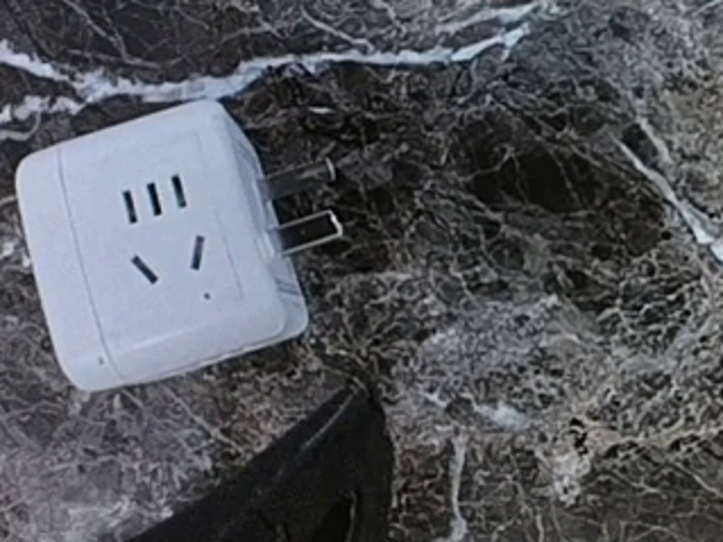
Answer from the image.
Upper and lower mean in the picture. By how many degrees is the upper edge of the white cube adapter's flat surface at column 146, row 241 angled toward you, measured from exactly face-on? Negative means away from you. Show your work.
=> Normal (right, down, forward): [-0.06, -0.07, -1.00]
Result: -6
